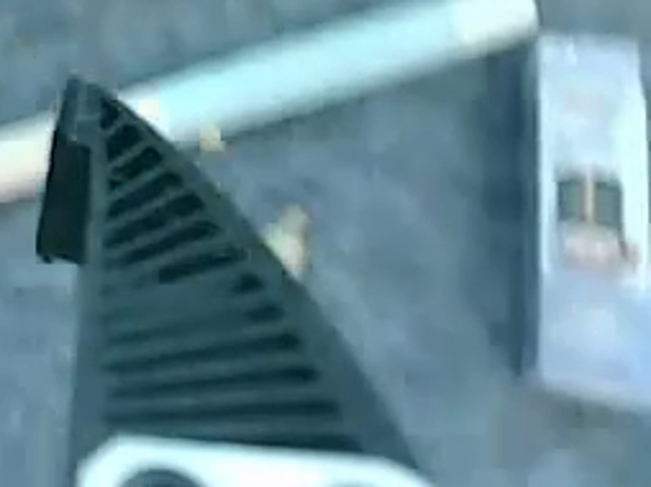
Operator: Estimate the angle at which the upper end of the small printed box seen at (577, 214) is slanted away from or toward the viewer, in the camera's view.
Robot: Away from the viewer by 13°
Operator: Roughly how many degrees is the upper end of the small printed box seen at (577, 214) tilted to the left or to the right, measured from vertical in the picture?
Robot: 0°
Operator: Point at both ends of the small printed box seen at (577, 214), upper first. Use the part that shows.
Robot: (575, 37) and (576, 400)
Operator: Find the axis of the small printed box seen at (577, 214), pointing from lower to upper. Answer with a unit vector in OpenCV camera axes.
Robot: (0.12, -0.98, 0.18)
